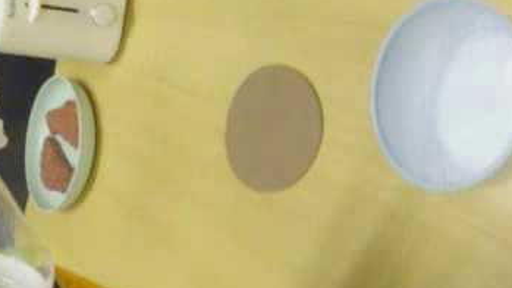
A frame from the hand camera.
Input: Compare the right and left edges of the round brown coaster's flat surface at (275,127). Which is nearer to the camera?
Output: right
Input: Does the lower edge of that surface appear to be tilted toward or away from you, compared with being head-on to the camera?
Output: toward
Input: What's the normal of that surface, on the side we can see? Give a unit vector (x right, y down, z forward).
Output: x=-0.75, y=-0.11, z=-0.65
